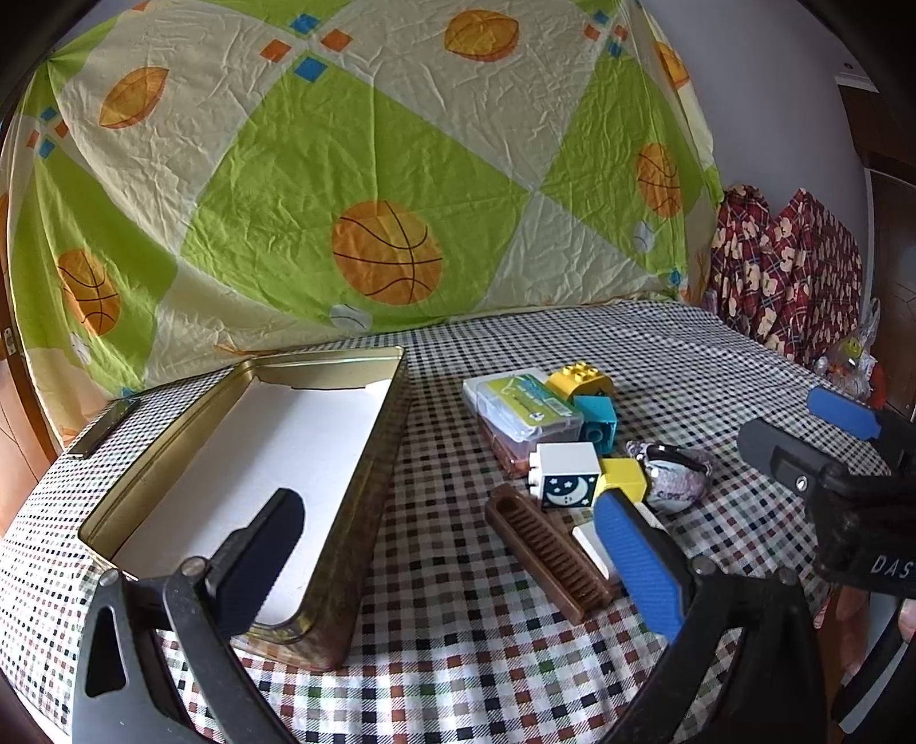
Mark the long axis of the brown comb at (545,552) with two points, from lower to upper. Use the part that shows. (598,612) and (492,489)
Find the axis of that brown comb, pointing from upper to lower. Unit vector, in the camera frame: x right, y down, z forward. x=0.42, y=0.34, z=-0.84
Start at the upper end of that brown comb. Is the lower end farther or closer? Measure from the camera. closer
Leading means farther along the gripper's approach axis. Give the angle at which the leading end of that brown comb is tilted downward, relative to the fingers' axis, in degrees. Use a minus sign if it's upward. -9
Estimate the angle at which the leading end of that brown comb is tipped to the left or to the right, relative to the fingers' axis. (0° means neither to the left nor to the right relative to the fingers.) 23 degrees to the left
